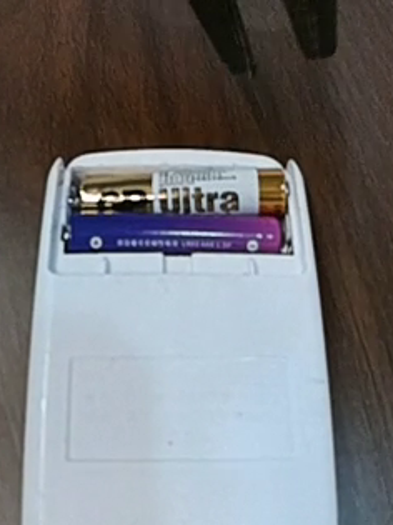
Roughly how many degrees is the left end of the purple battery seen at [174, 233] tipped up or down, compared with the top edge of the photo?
1 degree up.
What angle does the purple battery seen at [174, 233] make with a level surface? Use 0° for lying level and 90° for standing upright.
1 degree.
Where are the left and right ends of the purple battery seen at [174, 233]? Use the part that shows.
[65, 234] and [284, 237]
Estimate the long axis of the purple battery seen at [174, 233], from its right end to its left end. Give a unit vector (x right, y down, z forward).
x=-1.00, y=-0.02, z=-0.03
